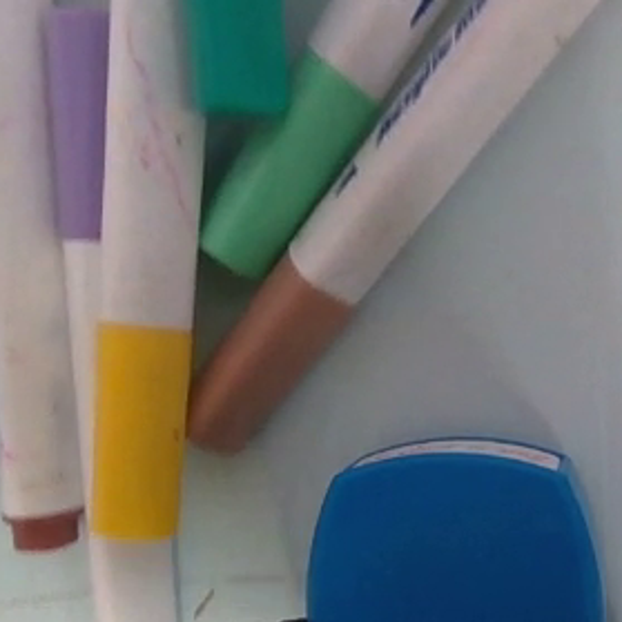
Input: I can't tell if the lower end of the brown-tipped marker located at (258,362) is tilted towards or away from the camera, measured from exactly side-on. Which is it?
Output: Away from the camera
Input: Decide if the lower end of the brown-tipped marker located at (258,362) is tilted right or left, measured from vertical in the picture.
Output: Left
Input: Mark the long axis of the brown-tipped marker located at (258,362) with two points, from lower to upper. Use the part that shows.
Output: (197,445) and (319,279)
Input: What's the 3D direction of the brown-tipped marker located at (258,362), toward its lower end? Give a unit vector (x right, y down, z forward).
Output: (-0.60, 0.78, 0.18)
